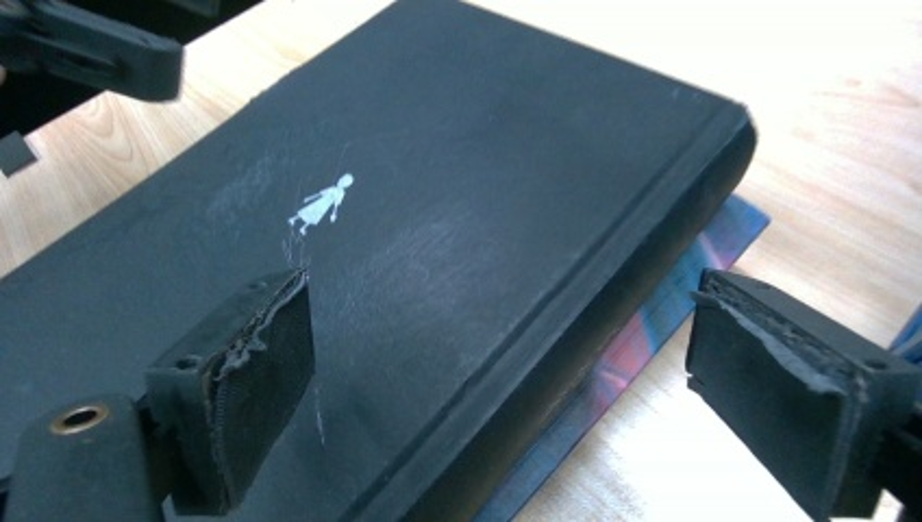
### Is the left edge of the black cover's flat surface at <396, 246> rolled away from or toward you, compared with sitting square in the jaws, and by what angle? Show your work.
Normal (right, down, forward): x=-0.15, y=-0.50, z=-0.85
Line between the fingertips: x=1.00, y=0.01, z=0.01
Result: 10° away

